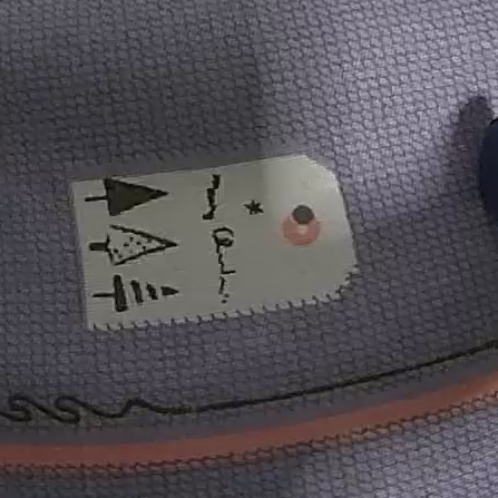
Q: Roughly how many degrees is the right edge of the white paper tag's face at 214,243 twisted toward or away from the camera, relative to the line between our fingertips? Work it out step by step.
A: Normal (right, down, forward): [0.06, -0.14, -0.99]
Line between the fingertips: [1.00, -0.02, 0.07]
Result: toward by 1°
